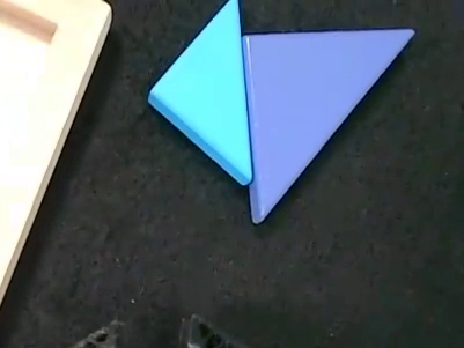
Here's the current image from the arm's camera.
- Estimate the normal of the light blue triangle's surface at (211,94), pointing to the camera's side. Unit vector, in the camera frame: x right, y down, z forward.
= [0.21, -0.20, -0.96]
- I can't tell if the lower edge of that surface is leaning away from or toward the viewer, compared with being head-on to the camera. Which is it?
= toward
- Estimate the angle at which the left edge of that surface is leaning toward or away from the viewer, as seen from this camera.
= 11 deg toward
